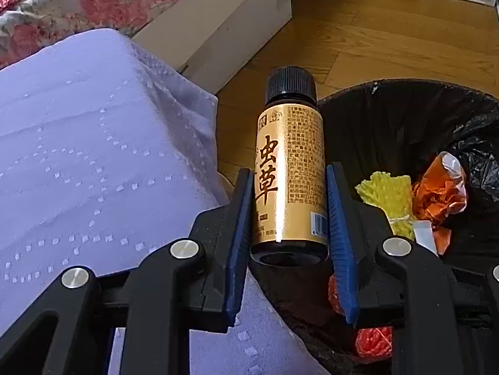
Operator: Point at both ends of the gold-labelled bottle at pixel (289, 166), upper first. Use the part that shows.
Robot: (288, 66) and (289, 265)
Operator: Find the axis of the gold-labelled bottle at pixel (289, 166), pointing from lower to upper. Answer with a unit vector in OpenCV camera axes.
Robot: (0.06, -0.90, 0.44)
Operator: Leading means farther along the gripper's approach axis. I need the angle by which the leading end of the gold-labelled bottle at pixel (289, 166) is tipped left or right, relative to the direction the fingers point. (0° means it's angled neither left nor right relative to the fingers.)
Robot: 0°
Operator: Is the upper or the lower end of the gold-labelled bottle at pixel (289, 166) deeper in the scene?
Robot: The upper end
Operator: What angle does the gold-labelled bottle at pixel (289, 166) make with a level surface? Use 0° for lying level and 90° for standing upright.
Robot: 5°
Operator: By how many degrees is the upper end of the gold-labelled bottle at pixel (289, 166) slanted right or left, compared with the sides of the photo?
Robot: 0°
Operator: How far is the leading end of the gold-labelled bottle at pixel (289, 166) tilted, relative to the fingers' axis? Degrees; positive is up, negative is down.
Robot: 33
